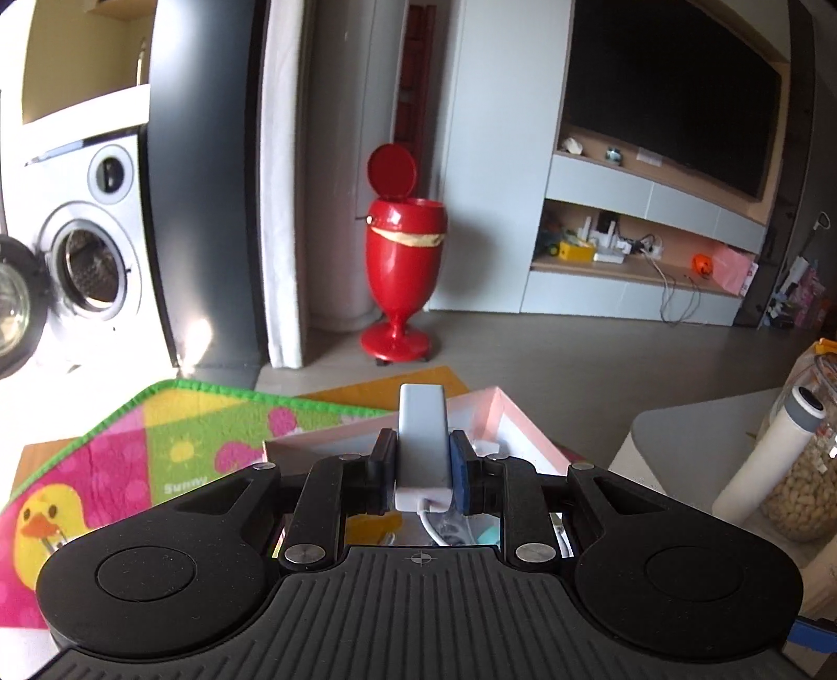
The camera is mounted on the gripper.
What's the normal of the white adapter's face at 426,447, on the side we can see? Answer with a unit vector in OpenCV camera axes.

[-0.01, -0.81, -0.59]

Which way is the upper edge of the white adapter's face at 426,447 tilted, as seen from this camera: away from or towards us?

Away.

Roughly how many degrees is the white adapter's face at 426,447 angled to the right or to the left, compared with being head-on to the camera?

0°.

